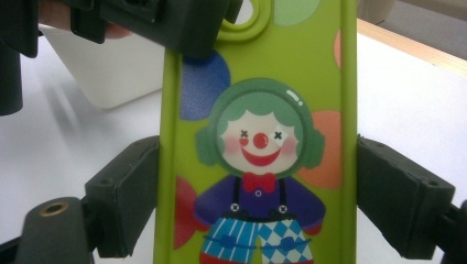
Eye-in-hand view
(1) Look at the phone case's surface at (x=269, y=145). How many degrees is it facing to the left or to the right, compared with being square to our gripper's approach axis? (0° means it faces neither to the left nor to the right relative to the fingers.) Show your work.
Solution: Normal (right, down, forward): x=-0.01, y=-0.04, z=-1.00
Fingers: x=-0.01, y=-0.31, z=0.95
Result: left by 1°
